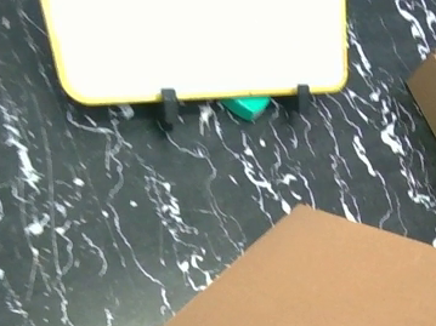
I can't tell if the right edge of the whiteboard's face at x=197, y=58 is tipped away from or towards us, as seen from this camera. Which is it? away
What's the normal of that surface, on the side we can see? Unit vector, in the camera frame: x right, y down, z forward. [0.36, 0.05, -0.93]
